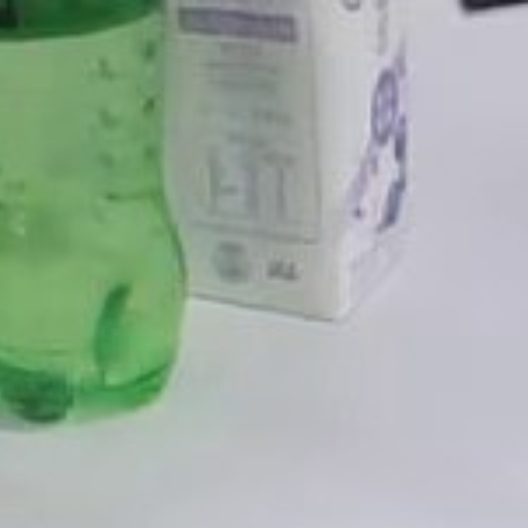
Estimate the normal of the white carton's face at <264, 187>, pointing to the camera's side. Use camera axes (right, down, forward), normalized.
(-0.43, 0.40, -0.81)
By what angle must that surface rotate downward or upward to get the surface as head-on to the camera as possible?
Turn it 24° up
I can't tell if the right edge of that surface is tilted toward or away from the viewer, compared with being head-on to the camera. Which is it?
Toward
